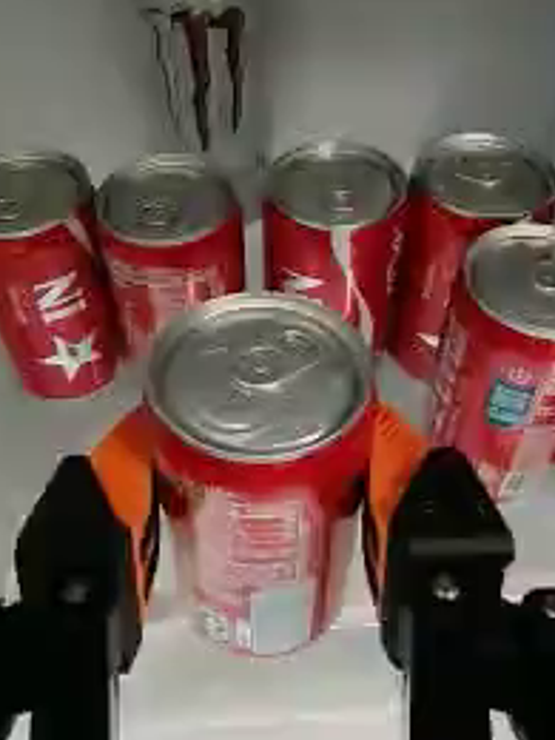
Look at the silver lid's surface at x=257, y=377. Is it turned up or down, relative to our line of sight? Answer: up
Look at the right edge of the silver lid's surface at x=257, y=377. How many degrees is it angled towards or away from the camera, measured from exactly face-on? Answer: 0 degrees
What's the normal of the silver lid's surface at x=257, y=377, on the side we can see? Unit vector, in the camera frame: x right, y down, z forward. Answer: [0.03, -0.52, -0.85]
